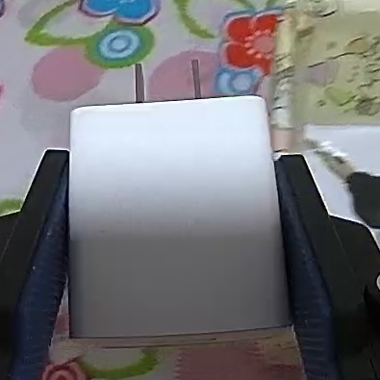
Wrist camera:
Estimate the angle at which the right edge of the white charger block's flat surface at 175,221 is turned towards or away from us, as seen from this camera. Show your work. Normal (right, down, forward): [-0.04, -0.31, -0.95]
Result: towards by 4 degrees
